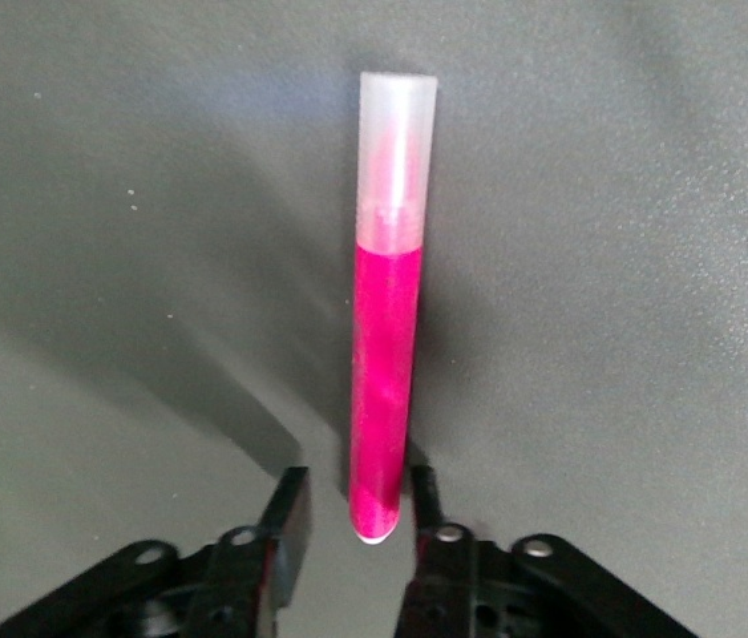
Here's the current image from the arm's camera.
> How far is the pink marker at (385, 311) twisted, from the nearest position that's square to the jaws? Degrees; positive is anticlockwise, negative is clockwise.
-5
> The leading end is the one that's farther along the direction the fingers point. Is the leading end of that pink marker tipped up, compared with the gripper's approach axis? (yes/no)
No.
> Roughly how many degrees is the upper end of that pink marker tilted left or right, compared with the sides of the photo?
4° right.
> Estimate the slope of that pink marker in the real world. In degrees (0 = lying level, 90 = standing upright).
2°.
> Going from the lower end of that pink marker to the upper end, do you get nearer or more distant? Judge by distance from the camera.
Nearer.
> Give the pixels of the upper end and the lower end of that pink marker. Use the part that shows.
(400, 74) and (371, 543)
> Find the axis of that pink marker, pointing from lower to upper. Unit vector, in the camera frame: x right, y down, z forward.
[0.05, -0.89, -0.45]
